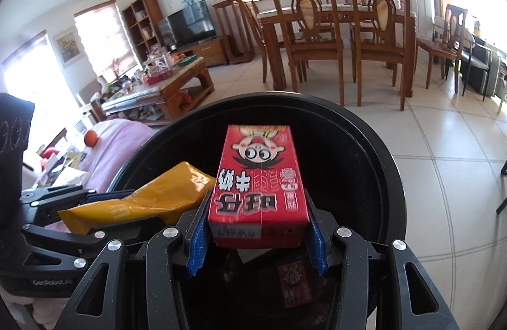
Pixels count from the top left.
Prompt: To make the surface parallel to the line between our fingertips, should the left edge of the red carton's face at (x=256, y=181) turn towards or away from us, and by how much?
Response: Turn it away from us by 1 deg.

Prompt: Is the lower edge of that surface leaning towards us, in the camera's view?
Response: Yep.

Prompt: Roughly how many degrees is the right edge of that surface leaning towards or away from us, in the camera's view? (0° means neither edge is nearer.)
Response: Away by 2 deg.

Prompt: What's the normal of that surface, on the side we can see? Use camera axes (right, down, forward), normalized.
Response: (0.01, -0.67, -0.75)

